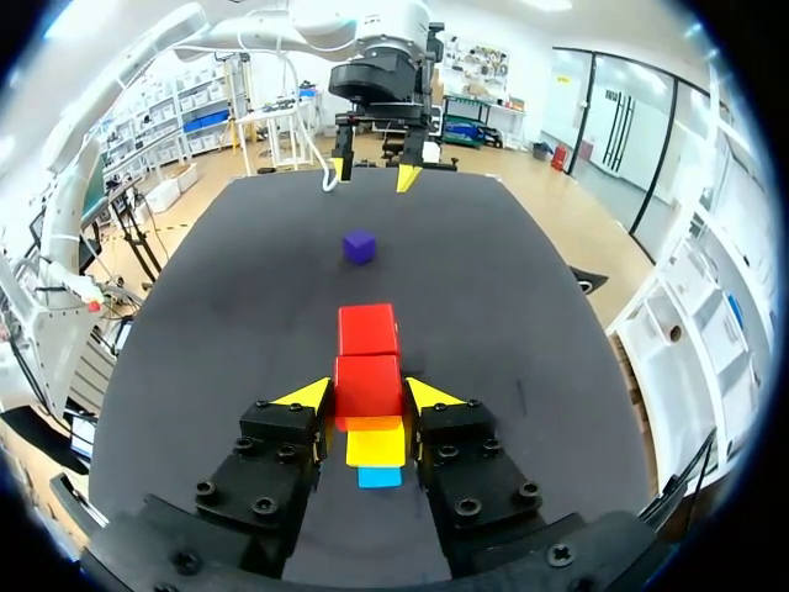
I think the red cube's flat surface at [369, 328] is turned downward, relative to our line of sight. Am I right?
no
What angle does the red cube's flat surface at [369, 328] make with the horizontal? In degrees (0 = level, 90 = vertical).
2 deg
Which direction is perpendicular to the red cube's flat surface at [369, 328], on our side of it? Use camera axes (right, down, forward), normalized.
(0.03, -0.66, -0.75)
